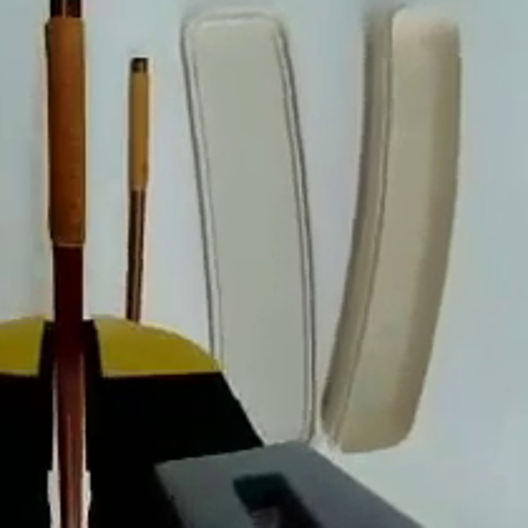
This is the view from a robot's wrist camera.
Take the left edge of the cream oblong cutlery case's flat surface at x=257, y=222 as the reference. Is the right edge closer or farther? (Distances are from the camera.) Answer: Farther
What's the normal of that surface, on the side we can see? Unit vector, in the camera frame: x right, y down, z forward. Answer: (0.35, 0.15, -0.92)
